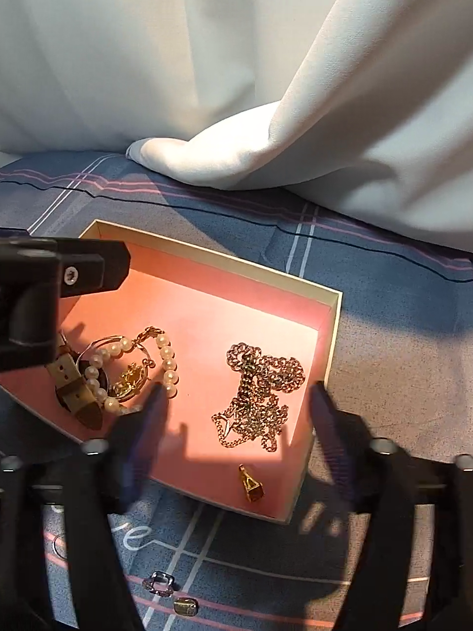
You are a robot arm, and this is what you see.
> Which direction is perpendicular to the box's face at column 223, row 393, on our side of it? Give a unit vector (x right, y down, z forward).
x=0.07, y=-0.55, z=-0.83
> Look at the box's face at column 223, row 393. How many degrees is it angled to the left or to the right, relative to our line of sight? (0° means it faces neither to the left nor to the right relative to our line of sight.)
Right by 2 degrees.
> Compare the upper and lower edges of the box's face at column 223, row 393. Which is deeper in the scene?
Upper.
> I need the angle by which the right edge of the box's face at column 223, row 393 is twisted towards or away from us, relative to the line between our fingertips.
Away by 4 degrees.
